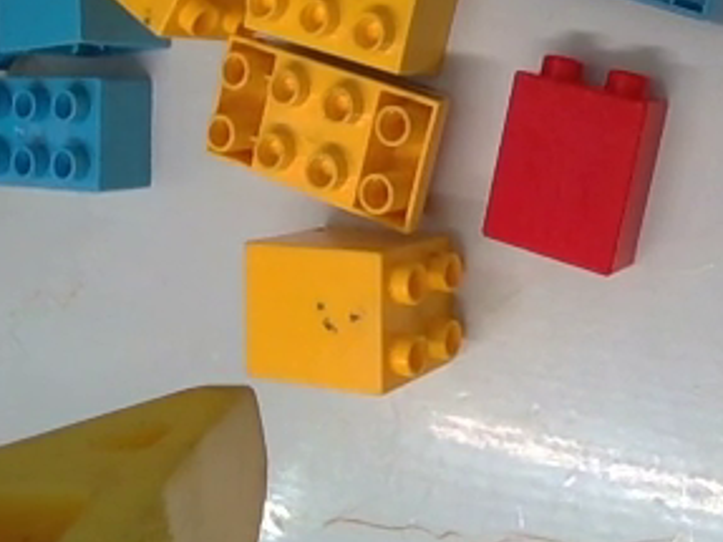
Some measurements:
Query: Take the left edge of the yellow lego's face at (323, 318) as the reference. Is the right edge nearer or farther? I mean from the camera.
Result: Nearer
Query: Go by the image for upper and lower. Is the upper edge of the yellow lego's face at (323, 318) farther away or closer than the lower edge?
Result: Closer
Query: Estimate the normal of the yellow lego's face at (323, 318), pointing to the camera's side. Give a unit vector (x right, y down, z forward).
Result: (-0.56, 0.14, -0.82)
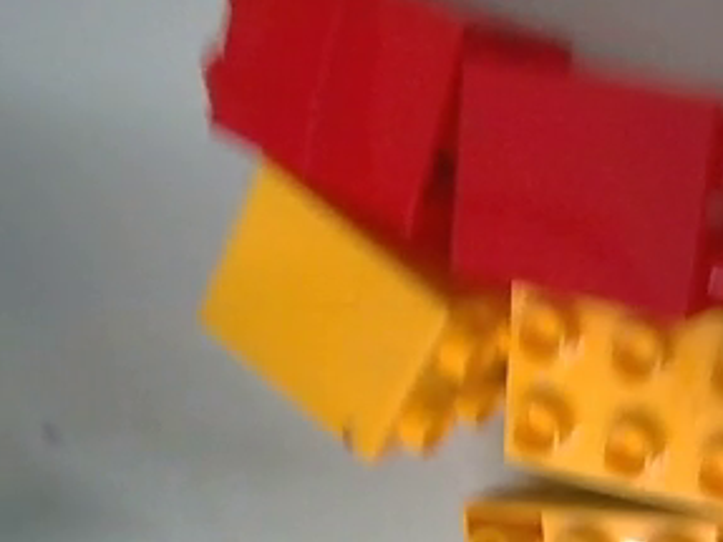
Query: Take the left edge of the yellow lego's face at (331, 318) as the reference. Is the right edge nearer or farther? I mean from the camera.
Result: Nearer
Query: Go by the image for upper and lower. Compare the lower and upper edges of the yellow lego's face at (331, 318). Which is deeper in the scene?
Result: The lower edge
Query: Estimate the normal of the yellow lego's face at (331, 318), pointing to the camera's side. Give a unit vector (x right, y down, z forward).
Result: (-0.62, 0.14, -0.77)
